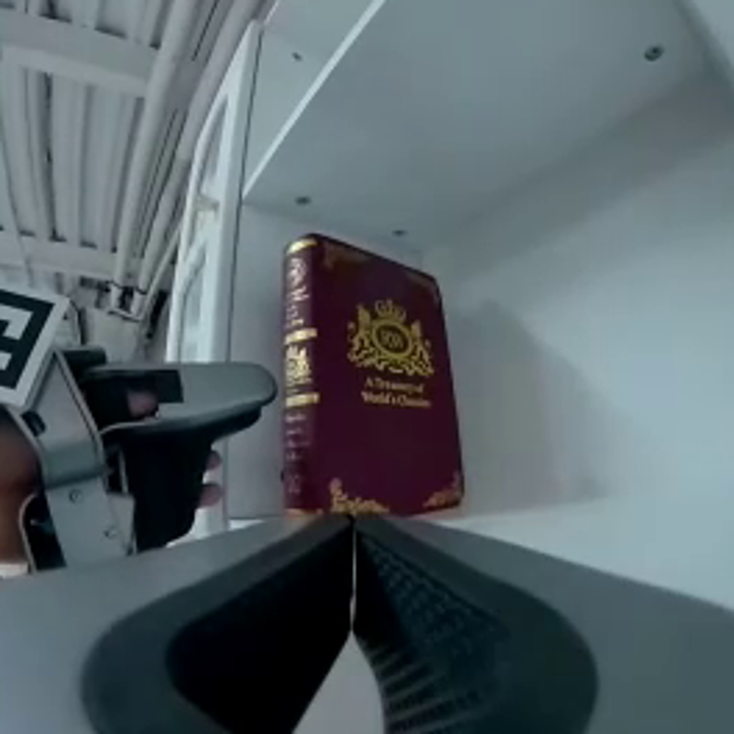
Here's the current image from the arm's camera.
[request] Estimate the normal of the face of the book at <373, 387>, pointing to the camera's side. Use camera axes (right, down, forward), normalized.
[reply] [0.62, -0.24, -0.74]
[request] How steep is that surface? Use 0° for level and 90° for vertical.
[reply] 88°
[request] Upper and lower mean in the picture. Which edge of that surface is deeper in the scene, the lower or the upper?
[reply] the upper edge
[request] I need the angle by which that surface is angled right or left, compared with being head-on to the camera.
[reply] right by 41°
